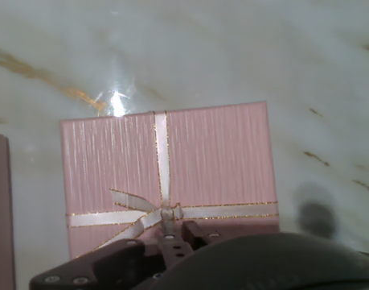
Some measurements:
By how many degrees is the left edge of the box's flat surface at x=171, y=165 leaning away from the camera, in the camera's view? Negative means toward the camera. -4
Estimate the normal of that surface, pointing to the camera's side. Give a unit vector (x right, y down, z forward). [0.10, -0.05, -0.99]
